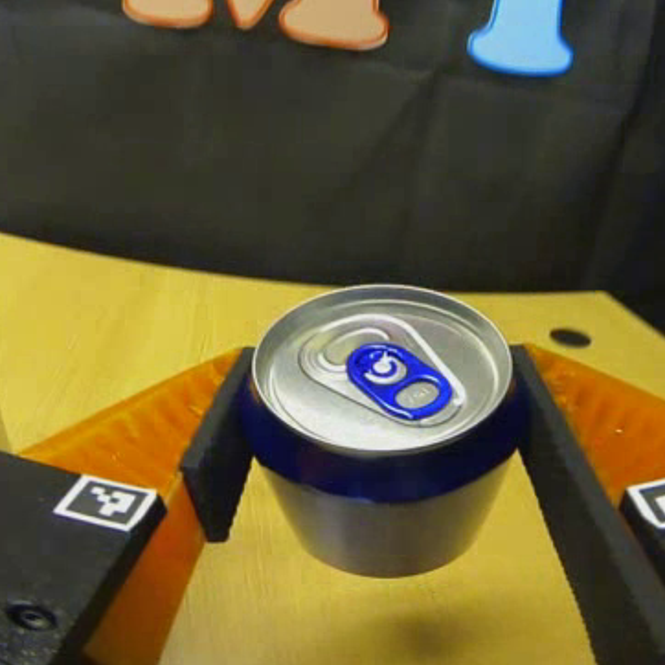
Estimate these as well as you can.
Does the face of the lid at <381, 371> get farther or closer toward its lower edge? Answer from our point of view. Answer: closer
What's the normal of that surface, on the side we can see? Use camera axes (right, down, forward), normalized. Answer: (-0.03, -0.48, -0.88)
